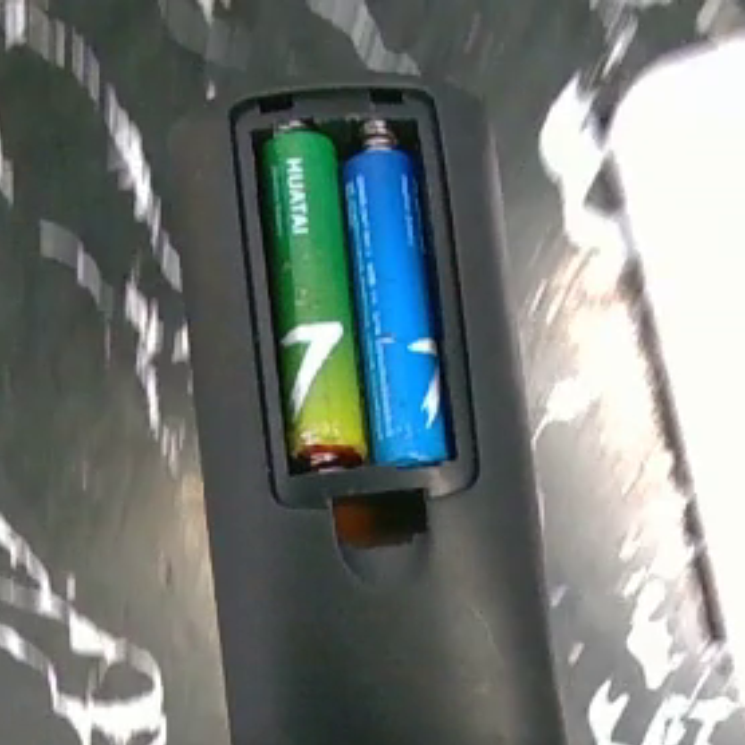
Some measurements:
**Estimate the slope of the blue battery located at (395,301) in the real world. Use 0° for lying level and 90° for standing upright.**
20°.

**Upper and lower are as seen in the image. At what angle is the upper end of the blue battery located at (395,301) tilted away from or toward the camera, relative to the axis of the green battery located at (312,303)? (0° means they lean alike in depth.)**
0°.

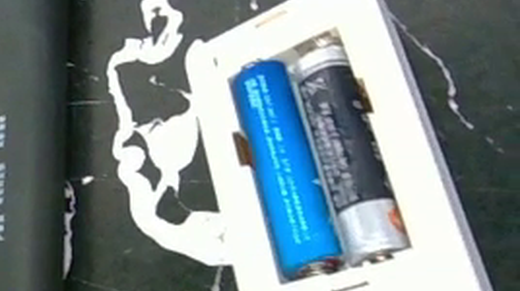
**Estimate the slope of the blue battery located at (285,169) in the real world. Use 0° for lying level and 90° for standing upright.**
0°.

